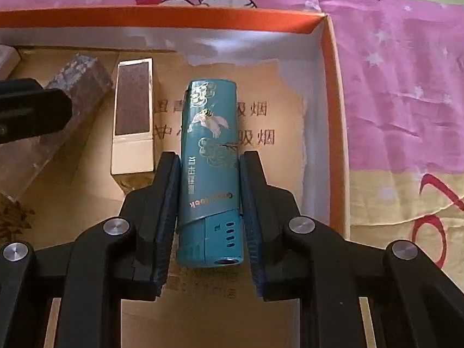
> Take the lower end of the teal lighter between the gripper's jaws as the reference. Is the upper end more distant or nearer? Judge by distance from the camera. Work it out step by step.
Ends: upper <213, 79>; lower <206, 267>
Axis, lower to upper (right, down, forward): [0.00, -0.93, 0.37]
Result: More distant.
